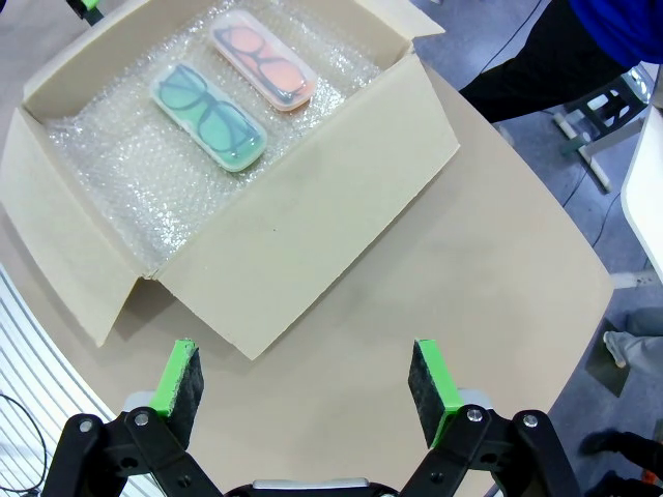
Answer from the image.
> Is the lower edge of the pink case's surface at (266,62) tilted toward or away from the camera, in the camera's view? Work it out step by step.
Normal (right, down, forward): (0.17, -0.16, -0.97)
Result: Toward.
